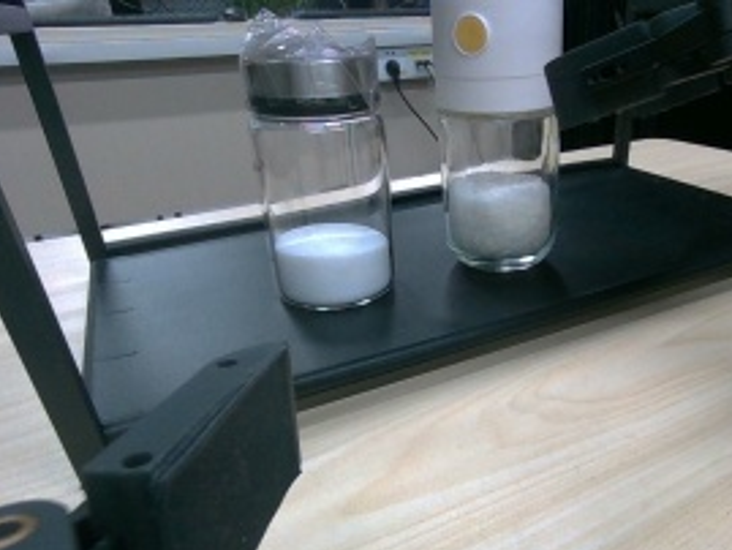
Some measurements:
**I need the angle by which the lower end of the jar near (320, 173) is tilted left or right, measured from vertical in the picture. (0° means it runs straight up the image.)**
6 degrees right.

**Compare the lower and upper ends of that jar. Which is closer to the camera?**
Upper.

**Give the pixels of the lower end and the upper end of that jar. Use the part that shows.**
(335, 309) and (304, 20)

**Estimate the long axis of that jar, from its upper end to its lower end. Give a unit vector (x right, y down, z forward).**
(0.07, 0.92, 0.39)

